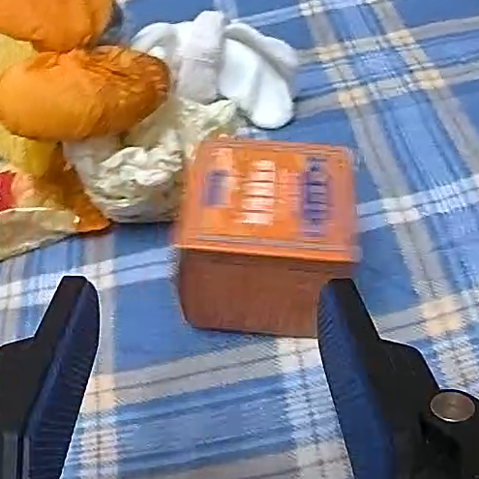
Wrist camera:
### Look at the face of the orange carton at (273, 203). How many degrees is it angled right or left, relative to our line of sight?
Right by 5°

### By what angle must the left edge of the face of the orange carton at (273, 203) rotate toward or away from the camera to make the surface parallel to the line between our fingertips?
Turn it toward the camera by 1°

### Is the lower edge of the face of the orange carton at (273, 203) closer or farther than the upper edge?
Closer

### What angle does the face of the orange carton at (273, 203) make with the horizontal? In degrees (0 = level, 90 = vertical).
11°

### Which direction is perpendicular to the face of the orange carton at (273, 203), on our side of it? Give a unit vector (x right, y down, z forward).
(0.02, -0.57, -0.82)

